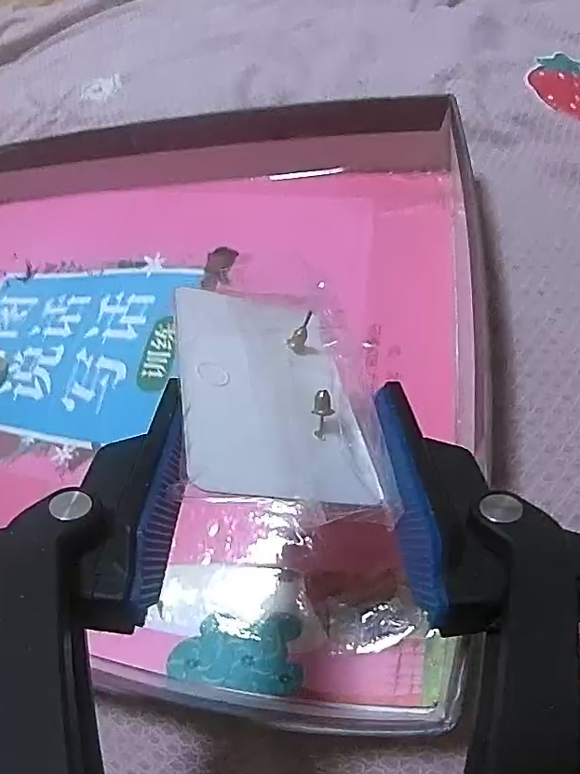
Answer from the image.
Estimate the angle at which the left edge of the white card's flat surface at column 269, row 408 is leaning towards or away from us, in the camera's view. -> 7 degrees towards us
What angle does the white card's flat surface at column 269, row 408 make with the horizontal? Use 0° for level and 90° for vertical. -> 22 degrees
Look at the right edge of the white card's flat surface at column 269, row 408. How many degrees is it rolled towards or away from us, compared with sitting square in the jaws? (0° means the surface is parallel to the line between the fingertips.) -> 6 degrees away from us
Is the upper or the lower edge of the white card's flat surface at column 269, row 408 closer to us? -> The lower edge
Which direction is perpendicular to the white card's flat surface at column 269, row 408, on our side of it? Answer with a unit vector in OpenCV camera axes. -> (0.11, -0.67, -0.74)
